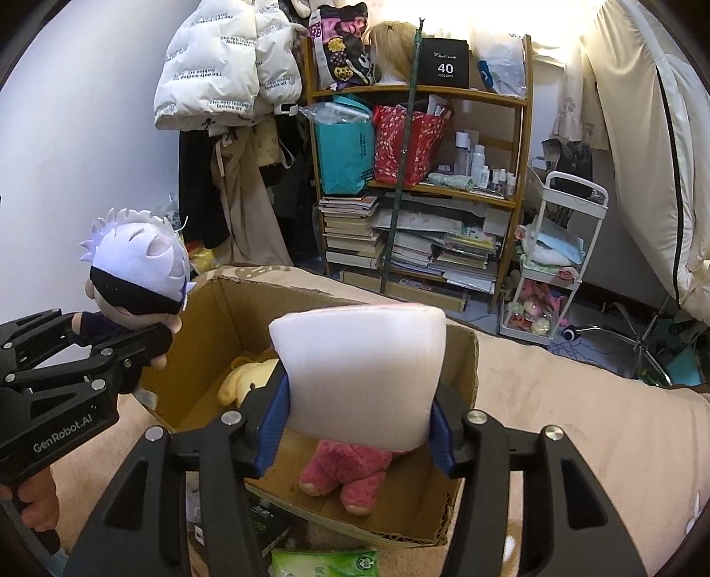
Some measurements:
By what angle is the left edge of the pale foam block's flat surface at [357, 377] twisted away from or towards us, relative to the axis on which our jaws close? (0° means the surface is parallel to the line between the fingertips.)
Away by 19°.
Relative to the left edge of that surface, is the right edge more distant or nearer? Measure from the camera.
Nearer.
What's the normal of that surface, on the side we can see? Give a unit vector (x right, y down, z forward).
[-0.32, -0.01, -0.95]
